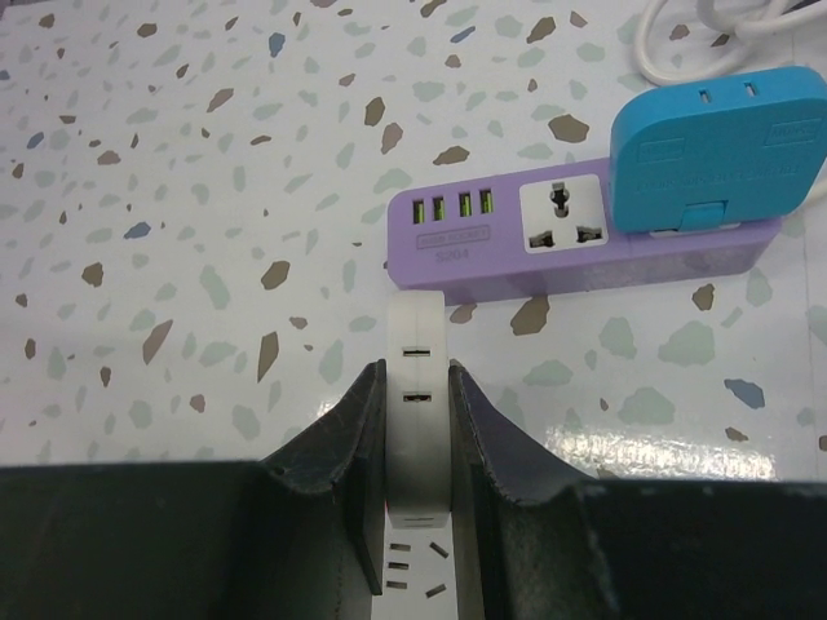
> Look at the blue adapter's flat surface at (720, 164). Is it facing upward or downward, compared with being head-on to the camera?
downward
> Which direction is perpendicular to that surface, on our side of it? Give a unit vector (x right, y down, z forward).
(-0.09, 0.85, -0.52)
